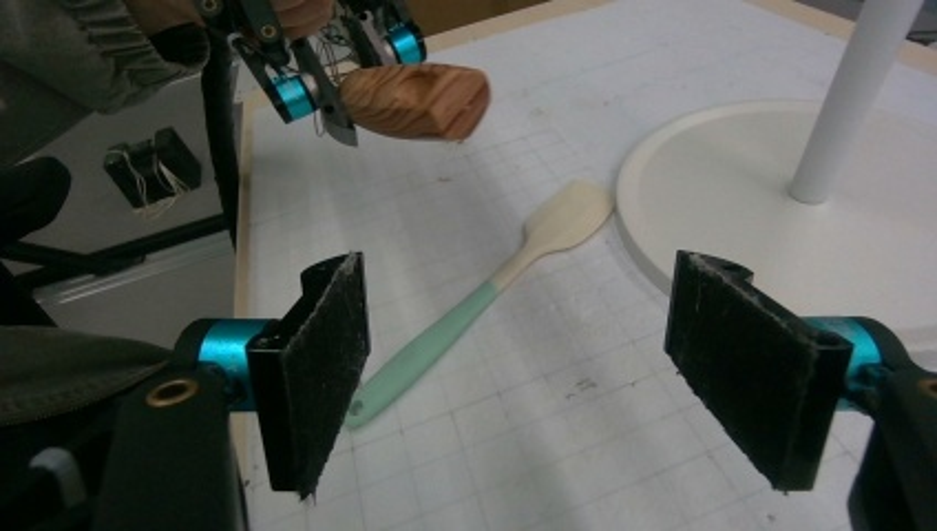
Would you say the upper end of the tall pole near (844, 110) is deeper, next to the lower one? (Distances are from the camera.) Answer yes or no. no
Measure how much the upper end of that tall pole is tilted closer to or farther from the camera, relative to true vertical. 0 deg
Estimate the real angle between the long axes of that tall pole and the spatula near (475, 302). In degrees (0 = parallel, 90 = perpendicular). 90 deg
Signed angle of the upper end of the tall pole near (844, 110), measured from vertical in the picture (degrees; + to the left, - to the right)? -25
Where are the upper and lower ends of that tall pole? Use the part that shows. (898, 0) and (802, 202)
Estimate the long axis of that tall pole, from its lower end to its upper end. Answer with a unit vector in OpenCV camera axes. [-0.14, -0.68, -0.72]
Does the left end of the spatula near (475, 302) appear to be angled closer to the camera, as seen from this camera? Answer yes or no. yes
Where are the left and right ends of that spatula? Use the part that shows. (345, 425) and (600, 183)
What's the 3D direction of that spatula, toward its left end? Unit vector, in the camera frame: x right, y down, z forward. [-0.67, 0.60, -0.44]
